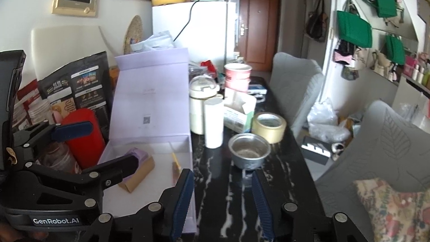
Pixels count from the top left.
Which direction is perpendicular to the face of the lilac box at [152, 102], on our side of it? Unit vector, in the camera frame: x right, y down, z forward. (0.06, -0.35, -0.94)
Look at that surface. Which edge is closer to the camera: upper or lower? lower
